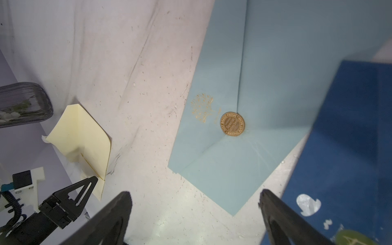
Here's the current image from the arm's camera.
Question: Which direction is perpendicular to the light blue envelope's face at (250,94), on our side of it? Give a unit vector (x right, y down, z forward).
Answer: [-0.46, 0.36, -0.81]

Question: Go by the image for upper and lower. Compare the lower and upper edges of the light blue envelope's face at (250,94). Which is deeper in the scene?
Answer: Lower

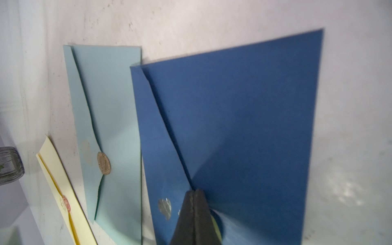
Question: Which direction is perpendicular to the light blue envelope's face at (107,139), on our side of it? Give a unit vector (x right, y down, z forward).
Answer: [-0.45, 0.23, -0.86]

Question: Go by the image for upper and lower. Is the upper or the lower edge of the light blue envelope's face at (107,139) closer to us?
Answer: Upper

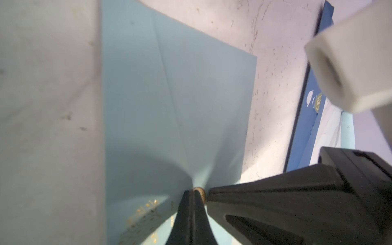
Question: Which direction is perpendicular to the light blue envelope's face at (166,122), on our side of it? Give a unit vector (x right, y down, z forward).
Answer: [0.58, 0.19, -0.80]

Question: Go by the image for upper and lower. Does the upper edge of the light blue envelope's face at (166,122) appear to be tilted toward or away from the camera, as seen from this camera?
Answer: Toward

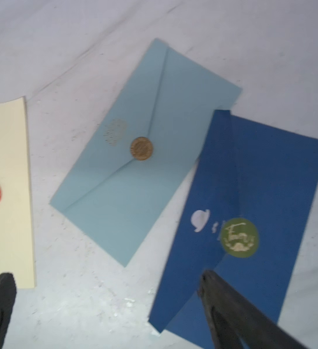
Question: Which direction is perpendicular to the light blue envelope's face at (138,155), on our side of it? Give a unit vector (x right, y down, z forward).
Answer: [0.09, -0.08, -0.99]

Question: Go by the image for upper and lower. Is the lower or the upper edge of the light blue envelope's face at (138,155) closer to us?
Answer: Lower

